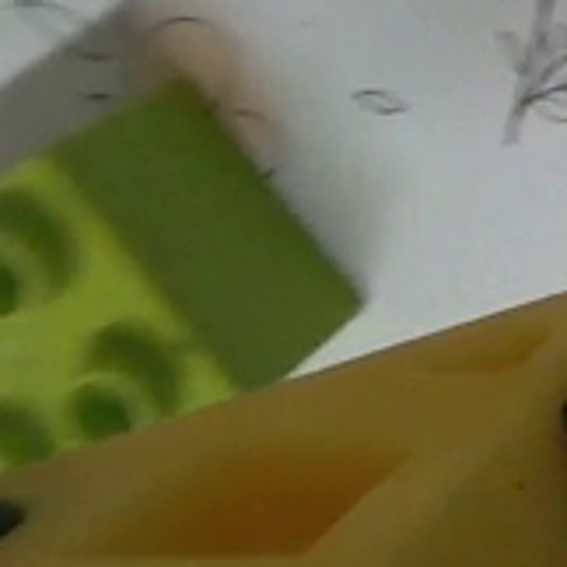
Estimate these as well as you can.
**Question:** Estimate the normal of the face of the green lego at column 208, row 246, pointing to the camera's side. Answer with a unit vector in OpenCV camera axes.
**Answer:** [0.59, -0.37, -0.72]

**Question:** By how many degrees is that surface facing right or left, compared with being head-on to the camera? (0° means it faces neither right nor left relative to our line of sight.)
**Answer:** 38° right.

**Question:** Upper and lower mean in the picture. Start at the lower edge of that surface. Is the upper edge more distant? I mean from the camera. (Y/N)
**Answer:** Y

